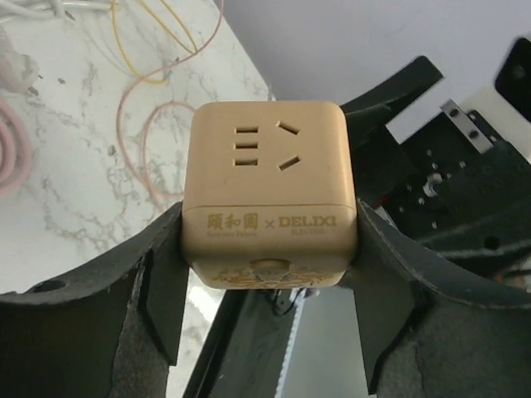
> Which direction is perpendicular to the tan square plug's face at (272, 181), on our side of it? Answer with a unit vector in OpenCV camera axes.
x=-0.05, y=-0.42, z=-0.91
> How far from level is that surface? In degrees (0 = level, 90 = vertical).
57°
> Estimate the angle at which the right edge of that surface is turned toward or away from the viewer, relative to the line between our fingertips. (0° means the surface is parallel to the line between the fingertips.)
1° toward
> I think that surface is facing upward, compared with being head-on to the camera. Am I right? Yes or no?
yes
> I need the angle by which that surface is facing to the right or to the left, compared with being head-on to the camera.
2° left
